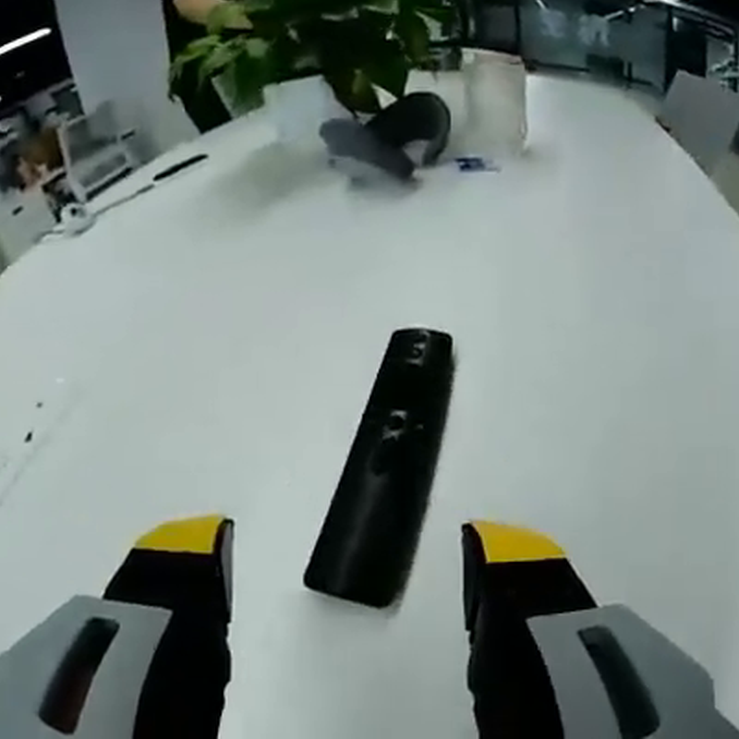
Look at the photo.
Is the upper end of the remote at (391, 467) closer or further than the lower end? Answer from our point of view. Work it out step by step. Ends: upper (427, 328); lower (349, 602)
Axis, lower to upper (right, down, forward): (0.27, -0.77, 0.59)
Result: Further.
